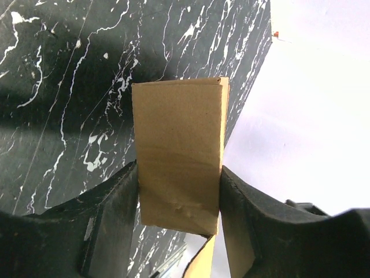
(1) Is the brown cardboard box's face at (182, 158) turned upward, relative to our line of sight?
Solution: No
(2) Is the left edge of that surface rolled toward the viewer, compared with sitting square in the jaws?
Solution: No
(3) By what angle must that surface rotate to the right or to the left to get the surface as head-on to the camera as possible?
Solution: Turn it 12° to the right
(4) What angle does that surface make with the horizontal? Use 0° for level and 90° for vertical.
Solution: 73°
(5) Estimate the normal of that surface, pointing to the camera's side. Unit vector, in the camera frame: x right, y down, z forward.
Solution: x=-0.19, y=0.26, z=-0.95
